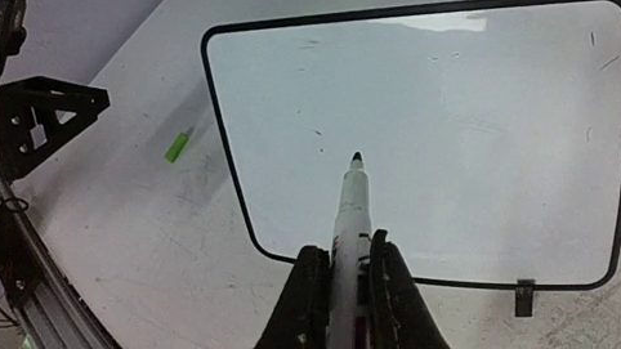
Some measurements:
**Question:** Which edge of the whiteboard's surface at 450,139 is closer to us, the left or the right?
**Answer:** right

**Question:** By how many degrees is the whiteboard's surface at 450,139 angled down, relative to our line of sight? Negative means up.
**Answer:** 26

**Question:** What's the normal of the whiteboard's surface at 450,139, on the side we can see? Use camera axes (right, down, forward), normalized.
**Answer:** (-0.46, 0.48, -0.74)

